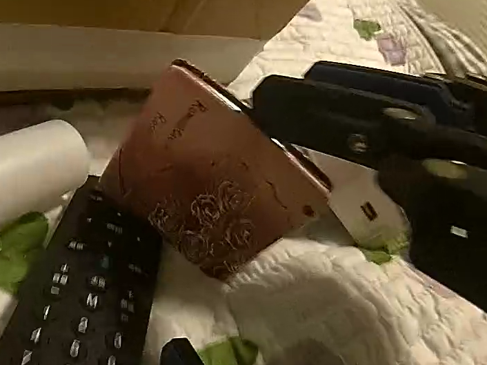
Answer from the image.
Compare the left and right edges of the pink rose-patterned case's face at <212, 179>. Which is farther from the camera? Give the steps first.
Normal (right, down, forward): (-0.41, 0.40, -0.82)
Result: the left edge
